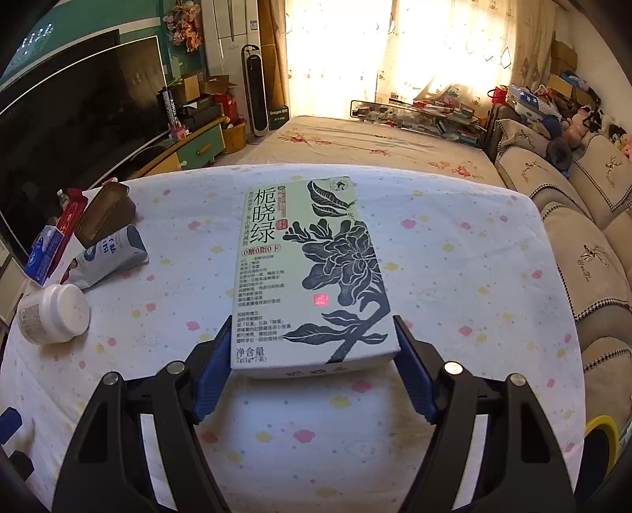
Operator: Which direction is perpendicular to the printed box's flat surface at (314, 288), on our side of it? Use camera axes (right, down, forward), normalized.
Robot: x=-0.08, y=-0.58, z=-0.81
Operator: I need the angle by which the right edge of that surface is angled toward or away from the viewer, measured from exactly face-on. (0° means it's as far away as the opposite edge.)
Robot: 5 degrees toward
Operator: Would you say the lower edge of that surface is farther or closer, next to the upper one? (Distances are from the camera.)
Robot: Closer
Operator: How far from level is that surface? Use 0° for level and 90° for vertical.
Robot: 4 degrees
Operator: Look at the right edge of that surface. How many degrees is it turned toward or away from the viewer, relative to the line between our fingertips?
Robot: 5 degrees toward
